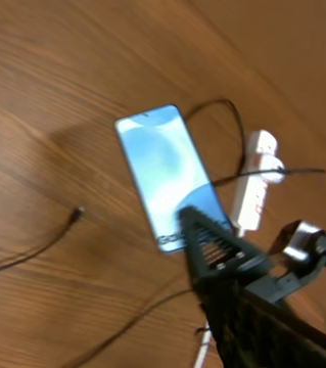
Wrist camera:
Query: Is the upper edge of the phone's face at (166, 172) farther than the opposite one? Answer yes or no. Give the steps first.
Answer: Normal (right, down, forward): [0.19, -0.27, -0.94]
Result: Yes.
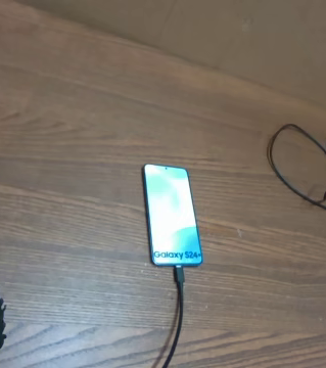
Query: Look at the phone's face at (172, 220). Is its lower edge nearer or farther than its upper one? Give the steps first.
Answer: Normal (right, down, forward): [0.37, -0.49, -0.79]
Result: Nearer.
